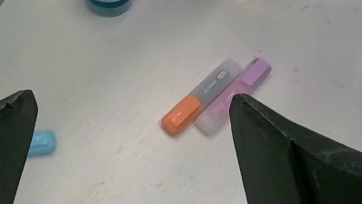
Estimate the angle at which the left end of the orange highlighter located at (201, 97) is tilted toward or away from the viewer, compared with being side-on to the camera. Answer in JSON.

{"direction": "toward", "degrees": 30}

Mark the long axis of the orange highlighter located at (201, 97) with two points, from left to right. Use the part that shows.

(166, 131) and (236, 62)

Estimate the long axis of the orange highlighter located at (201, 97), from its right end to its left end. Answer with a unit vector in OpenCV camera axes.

(-0.65, 0.62, -0.45)

